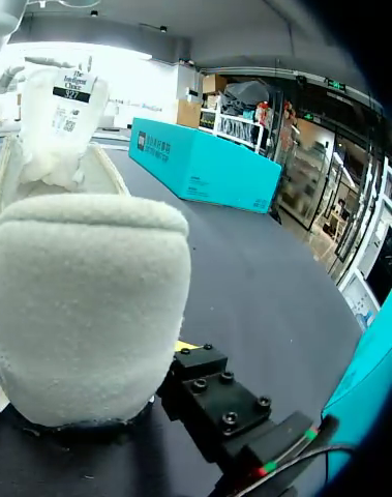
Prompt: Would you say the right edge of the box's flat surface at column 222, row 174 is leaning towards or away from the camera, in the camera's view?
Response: Away

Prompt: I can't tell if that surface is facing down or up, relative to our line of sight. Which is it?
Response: Down

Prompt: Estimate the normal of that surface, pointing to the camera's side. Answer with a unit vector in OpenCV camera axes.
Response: (0.47, 0.60, -0.65)

